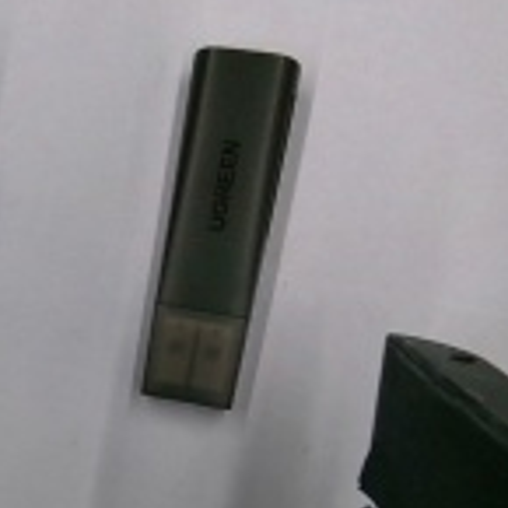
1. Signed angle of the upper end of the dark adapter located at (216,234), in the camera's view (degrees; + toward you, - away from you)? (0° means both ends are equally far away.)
-11
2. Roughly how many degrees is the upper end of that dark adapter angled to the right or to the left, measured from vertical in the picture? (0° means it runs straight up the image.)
to the right by 10 degrees
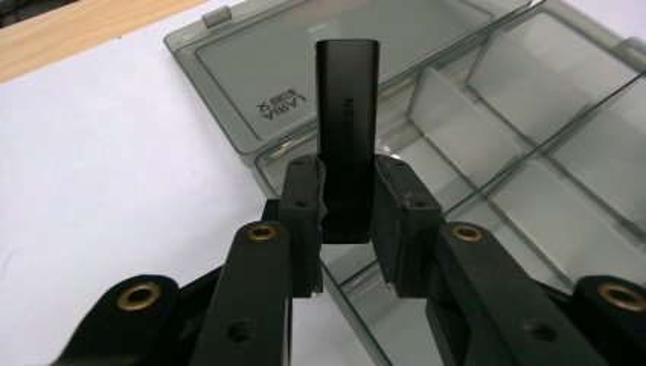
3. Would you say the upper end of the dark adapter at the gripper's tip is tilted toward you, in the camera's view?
yes
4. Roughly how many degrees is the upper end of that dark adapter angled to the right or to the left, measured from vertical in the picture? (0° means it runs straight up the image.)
0 degrees
